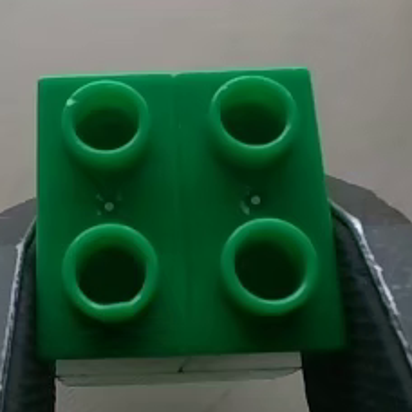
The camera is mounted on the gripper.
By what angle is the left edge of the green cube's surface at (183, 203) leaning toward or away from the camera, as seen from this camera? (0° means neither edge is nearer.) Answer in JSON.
{"direction": "toward", "degrees": 3}

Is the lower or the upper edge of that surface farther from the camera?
The upper edge.

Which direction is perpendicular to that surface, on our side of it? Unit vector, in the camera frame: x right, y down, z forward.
x=0.08, y=-0.24, z=-0.97

